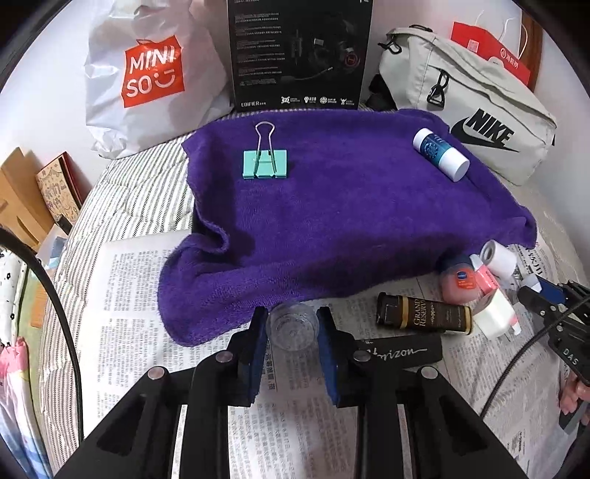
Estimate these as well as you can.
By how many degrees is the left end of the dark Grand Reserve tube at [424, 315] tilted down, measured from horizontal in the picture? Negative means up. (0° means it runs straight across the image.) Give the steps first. Ends: left [375, 310]; right [473, 318]
Result: -4
